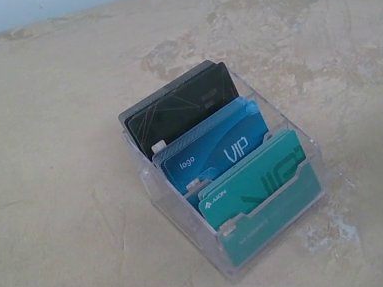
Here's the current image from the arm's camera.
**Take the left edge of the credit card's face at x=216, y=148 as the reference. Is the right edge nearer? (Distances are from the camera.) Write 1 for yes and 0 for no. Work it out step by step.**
Normal (right, down, forward): [0.44, -0.03, -0.90]
Result: 0

